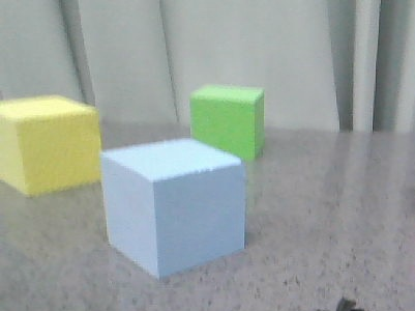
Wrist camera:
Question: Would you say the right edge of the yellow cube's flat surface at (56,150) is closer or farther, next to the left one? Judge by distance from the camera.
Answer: farther

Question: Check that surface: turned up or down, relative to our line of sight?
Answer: down

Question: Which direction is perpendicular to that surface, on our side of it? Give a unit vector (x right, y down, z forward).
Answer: x=0.62, y=0.24, z=-0.75

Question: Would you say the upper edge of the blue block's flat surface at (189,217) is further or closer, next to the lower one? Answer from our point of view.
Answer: closer

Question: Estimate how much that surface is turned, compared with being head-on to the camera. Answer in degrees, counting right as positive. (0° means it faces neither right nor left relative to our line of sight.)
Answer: 34

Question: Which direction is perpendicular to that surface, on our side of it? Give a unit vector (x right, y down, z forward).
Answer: x=0.55, y=0.25, z=-0.79

